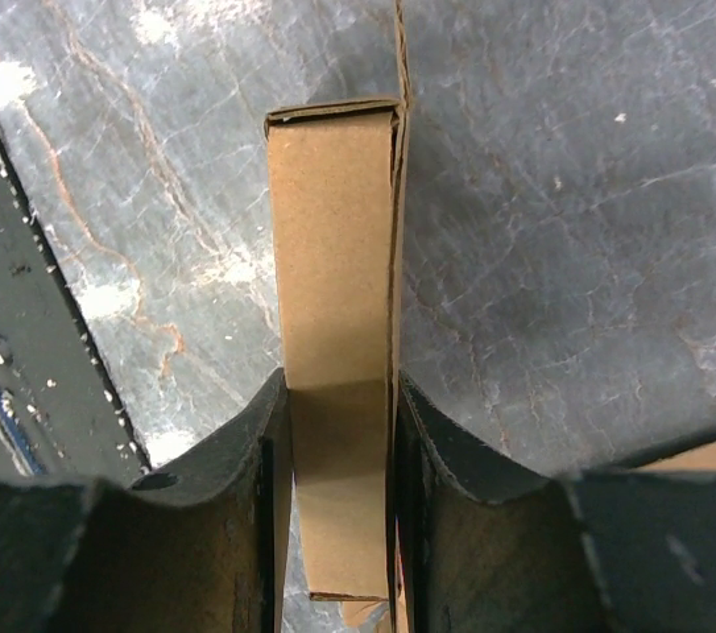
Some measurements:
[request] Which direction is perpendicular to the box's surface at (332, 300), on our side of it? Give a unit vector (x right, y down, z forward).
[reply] x=-0.12, y=0.41, z=-0.90
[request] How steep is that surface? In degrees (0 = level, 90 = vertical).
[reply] 2°.
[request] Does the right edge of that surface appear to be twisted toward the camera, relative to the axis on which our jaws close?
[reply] Yes.
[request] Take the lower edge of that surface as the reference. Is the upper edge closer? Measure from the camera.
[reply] Yes.
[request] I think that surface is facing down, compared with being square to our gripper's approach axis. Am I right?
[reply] No.
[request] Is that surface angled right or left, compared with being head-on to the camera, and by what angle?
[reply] 10° left.
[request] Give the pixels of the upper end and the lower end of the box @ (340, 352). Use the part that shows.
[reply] (338, 98) and (343, 622)
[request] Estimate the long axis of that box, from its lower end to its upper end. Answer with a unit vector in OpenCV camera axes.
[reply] x=0.01, y=-0.91, z=-0.41
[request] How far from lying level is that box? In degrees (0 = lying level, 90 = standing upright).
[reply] 1°.
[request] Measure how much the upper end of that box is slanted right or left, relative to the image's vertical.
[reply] 1° left.
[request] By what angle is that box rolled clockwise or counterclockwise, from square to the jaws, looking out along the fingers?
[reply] 0°.
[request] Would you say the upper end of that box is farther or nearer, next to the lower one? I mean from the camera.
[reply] Nearer.
